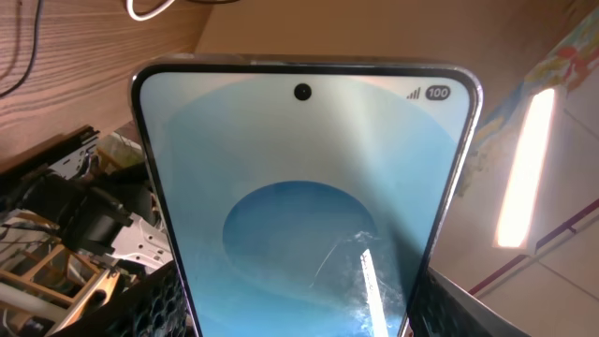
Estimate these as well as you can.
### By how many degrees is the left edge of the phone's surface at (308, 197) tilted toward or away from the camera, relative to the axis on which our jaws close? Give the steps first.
Normal (right, down, forward): x=-0.02, y=0.46, z=-0.89
Line between the fingertips: x=1.00, y=0.01, z=0.00
Result: 1° away.

